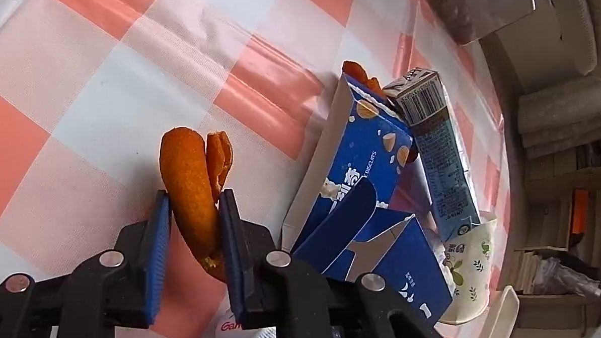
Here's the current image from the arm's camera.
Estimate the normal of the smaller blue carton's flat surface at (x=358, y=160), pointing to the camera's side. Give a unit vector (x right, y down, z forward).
x=0.50, y=0.18, z=-0.85
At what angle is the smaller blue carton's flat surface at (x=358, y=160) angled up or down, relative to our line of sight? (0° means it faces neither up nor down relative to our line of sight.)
down by 11°
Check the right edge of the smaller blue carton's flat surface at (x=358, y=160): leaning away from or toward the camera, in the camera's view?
away
